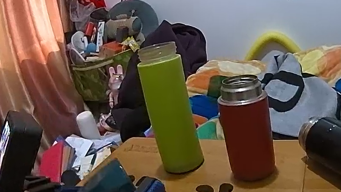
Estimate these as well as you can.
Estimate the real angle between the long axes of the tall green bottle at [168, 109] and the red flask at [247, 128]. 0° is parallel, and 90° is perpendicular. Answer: 2°
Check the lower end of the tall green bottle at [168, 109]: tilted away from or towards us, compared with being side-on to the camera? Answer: Away
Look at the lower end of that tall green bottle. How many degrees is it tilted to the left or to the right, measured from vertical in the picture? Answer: Right by 13°
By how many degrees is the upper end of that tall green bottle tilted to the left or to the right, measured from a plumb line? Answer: 0°
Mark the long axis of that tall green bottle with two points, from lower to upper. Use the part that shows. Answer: [185, 173] and [156, 44]
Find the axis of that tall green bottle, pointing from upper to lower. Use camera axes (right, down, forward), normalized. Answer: (0.20, 0.94, 0.26)
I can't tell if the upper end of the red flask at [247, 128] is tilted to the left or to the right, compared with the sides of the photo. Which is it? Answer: Left
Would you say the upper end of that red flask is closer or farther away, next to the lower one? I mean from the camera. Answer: Closer
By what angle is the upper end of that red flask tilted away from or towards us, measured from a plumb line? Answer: Away by 3°
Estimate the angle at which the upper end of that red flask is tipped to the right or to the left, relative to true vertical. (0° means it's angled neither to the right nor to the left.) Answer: Left by 1°
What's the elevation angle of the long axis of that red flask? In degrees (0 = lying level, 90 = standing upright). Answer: 87°
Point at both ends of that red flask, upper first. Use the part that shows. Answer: [239, 75] and [255, 181]
